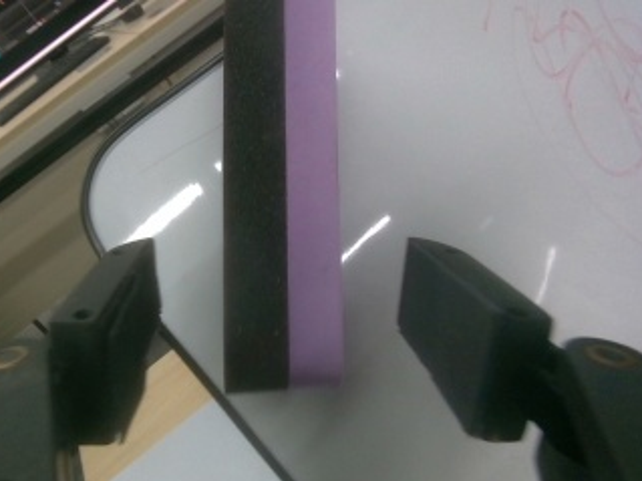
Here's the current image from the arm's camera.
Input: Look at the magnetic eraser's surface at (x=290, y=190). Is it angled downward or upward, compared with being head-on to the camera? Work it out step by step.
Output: Normal (right, down, forward): [0.15, -0.08, -0.99]
Result: Up.
